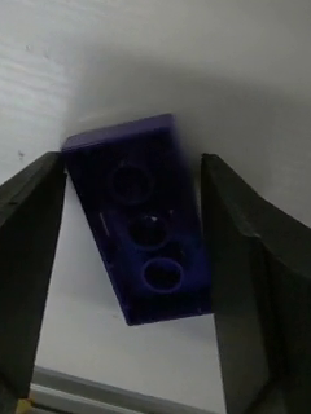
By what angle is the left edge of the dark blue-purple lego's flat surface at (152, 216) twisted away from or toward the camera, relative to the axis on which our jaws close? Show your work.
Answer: Normal (right, down, forward): (-0.06, 0.51, -0.86)
Line between the fingertips: (1.00, 0.00, 0.00)
Result: 3° away
